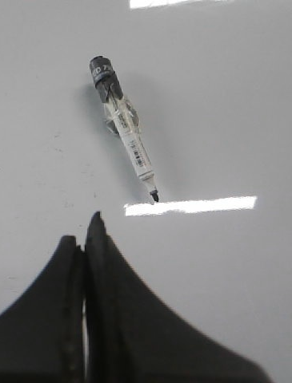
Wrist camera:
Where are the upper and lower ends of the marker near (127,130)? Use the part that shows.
(96,56) and (157,201)

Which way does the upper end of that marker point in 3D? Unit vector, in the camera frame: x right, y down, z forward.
x=-0.38, y=-0.92, z=-0.03

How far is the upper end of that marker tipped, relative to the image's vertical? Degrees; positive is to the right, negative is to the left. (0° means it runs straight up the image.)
-23

